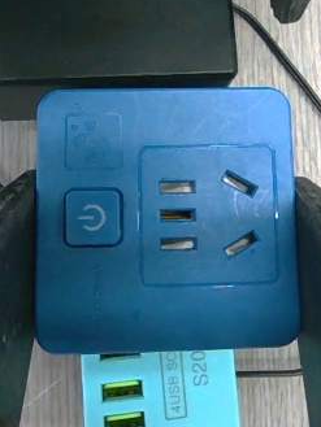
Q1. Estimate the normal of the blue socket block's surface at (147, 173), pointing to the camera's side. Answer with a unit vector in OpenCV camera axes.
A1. [0.02, 0.00, -1.00]

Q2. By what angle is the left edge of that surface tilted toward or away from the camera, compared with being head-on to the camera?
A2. 0 degrees.

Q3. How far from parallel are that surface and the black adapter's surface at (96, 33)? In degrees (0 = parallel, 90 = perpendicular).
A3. 6 degrees.

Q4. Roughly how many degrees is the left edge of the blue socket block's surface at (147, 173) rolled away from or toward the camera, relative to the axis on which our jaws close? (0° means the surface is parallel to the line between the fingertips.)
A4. 3 degrees toward.

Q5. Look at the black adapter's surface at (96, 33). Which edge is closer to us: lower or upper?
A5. Lower.

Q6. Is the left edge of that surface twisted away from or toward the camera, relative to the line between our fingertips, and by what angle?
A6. 6 degrees toward.

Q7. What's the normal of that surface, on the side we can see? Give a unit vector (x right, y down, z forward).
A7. [0.07, -0.09, -0.99]

